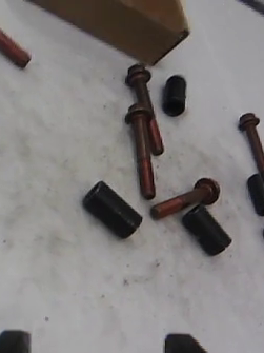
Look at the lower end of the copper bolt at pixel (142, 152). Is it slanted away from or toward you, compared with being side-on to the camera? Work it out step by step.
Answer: Ends: lower (149, 199); upper (136, 104)
Axis, upper to lower (right, down, forward): x=0.11, y=0.83, z=-0.55
Result: toward me
